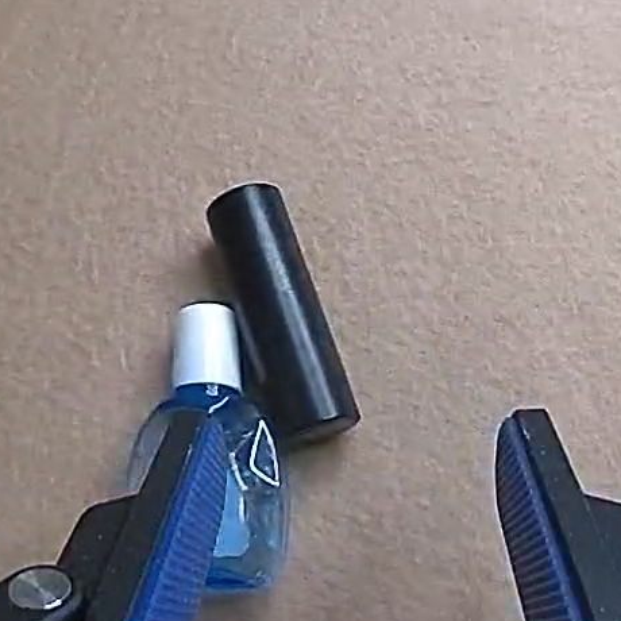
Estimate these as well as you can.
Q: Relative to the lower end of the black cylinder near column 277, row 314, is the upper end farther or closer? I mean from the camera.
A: Farther.
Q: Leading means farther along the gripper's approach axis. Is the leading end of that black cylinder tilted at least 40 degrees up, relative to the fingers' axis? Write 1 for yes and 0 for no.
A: 1
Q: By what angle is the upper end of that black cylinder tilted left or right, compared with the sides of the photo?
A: 18 degrees left.
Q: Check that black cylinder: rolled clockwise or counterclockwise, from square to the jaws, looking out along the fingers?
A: Counterclockwise.
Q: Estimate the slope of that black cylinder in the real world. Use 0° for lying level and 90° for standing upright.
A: 3 degrees.
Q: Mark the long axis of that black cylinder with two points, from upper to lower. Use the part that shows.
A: column 237, row 185 and column 319, row 442
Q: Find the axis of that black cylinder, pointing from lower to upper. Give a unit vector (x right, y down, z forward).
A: [-0.30, -0.91, 0.29]
